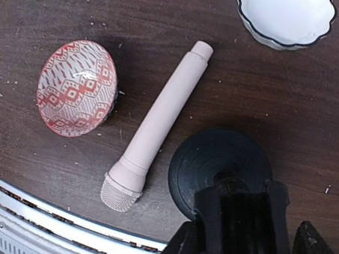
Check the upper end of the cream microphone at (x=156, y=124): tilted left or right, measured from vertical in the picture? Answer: Right.
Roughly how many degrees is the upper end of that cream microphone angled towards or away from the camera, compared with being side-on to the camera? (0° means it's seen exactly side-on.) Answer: 3° away.
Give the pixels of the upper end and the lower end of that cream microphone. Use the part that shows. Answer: (x=207, y=43) and (x=111, y=208)
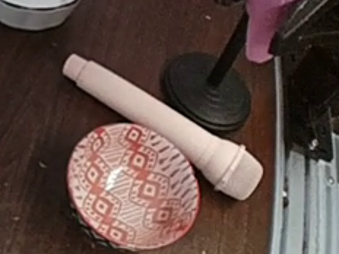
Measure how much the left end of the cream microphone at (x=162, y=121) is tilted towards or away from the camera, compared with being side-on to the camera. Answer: 7° away.
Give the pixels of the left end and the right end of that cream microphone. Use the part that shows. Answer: (x=65, y=62) and (x=257, y=184)
